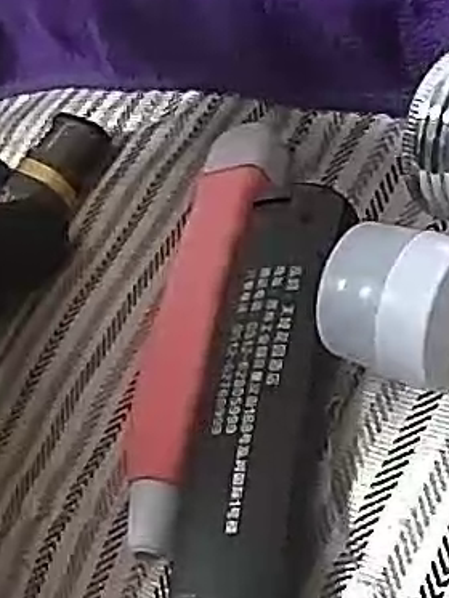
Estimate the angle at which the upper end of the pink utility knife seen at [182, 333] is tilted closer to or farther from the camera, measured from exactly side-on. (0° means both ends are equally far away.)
30° farther from the camera
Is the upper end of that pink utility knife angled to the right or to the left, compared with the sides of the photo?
to the right
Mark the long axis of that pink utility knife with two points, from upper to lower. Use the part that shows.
[249, 116] and [137, 555]
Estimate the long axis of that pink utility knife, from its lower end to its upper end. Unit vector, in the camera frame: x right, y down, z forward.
[0.22, -0.82, 0.52]
